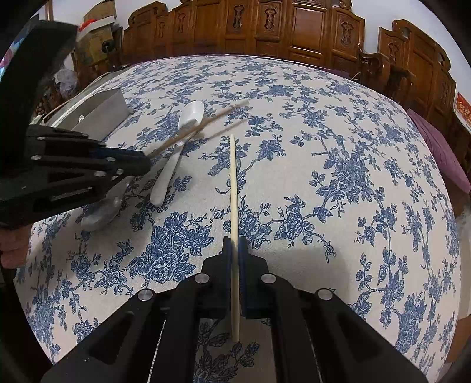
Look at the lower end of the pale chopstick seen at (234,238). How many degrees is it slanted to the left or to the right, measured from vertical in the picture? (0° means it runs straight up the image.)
1° to the right
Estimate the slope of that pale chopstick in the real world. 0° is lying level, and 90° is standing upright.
2°
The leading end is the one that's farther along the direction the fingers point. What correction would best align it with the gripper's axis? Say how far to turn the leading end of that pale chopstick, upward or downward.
Turn it 40° downward
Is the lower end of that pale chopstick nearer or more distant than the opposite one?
Nearer
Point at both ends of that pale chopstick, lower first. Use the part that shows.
(236,341) and (232,134)
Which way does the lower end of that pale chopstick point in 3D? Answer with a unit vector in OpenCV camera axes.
(0.02, 0.79, -0.61)
